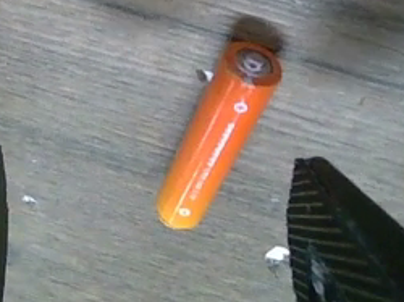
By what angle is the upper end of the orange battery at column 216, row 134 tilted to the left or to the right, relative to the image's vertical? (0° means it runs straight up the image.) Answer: 26 deg to the right
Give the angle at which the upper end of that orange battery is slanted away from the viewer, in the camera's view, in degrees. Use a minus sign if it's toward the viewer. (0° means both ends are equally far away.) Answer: -47
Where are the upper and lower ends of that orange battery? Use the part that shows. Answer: column 260, row 45 and column 170, row 227
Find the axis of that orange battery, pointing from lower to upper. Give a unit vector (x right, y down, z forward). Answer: [0.31, -0.60, -0.74]
